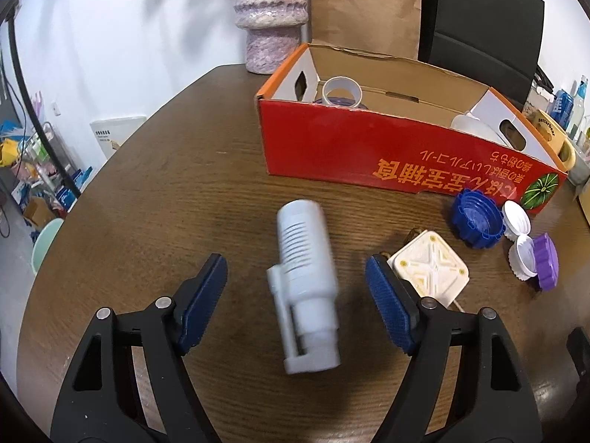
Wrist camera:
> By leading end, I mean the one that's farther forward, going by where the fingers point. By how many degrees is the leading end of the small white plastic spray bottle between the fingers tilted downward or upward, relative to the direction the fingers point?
up by 39 degrees
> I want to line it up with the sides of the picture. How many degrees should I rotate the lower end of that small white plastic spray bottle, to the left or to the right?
turn it left by 2 degrees
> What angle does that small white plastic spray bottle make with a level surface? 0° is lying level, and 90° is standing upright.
6 degrees
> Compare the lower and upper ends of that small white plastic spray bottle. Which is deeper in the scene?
upper
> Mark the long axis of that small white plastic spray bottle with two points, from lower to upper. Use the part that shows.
x=308, y=373 and x=303, y=199
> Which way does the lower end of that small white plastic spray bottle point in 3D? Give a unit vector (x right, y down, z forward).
(0.01, 0.87, -0.49)
